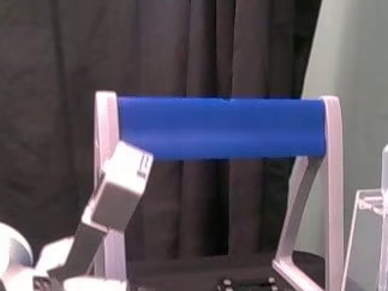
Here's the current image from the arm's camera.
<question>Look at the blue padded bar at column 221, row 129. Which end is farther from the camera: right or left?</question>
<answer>Right.</answer>
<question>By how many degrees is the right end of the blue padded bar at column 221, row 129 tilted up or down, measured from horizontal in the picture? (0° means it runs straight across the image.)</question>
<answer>0°.</answer>
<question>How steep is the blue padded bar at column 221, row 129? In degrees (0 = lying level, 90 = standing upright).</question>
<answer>1°.</answer>
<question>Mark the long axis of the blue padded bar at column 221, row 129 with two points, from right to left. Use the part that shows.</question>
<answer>column 326, row 129 and column 118, row 129</answer>
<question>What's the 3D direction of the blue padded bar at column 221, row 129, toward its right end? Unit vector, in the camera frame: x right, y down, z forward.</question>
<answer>(0.95, -0.02, 0.32)</answer>
